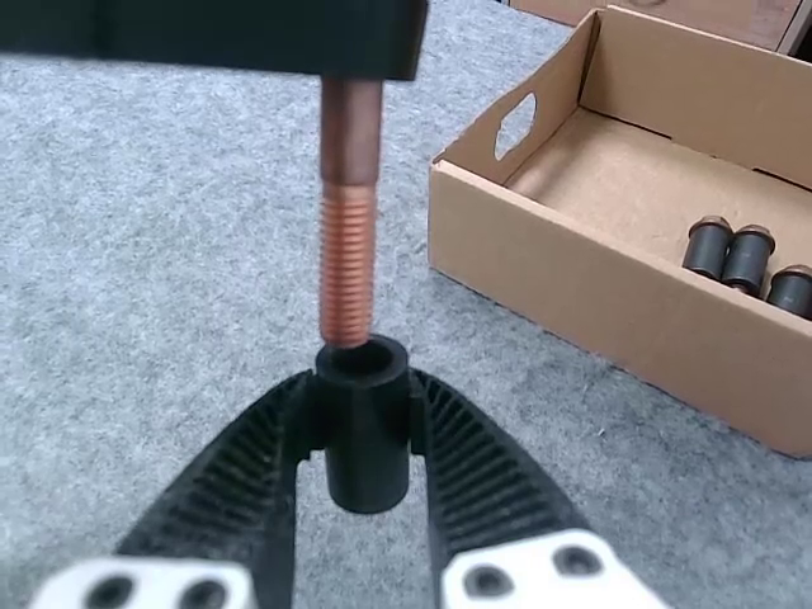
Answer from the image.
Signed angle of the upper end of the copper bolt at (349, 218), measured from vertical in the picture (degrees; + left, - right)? -1
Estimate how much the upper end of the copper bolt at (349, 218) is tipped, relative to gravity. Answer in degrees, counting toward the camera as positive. -22
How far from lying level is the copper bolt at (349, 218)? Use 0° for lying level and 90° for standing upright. 67 deg.
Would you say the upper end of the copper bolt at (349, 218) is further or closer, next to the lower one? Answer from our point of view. Closer.
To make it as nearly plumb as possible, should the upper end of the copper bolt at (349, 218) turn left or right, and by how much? Turn it 9 deg left.
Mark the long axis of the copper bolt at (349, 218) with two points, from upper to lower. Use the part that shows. (351, 79) and (346, 348)
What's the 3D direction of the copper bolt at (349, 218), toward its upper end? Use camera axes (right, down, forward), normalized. [0.07, -0.87, -0.48]
